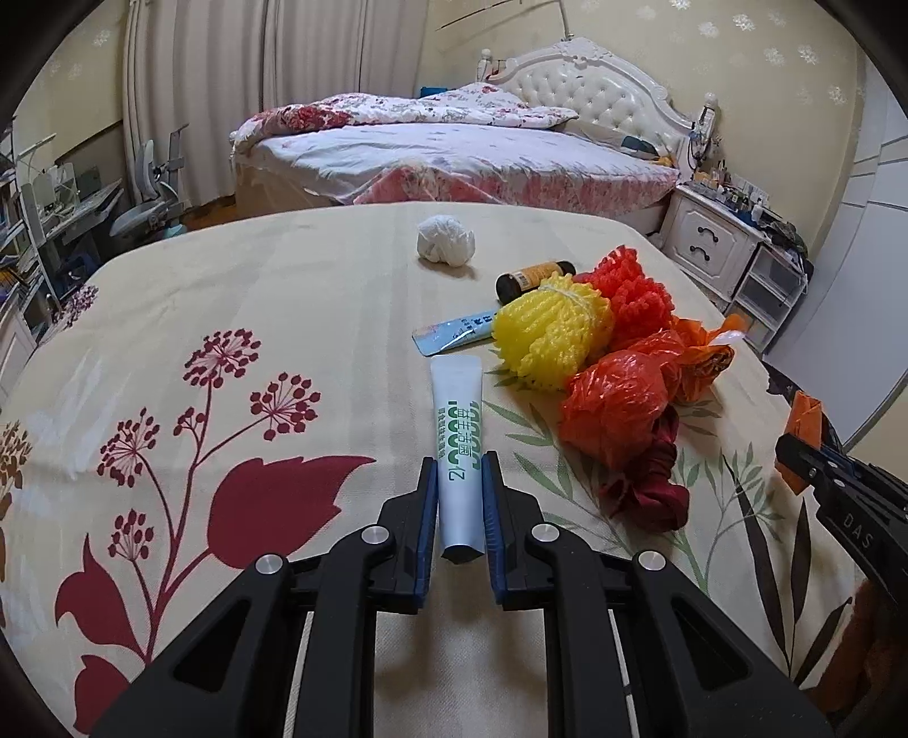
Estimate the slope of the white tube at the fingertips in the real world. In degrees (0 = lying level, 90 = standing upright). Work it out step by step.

Ends: upper [457, 355]; lower [461, 563]
Axis, lower to upper (right, down, forward): x=-0.01, y=-0.72, z=0.69
Up: x=0.09, y=-0.70, z=-0.71
Result: 0 degrees

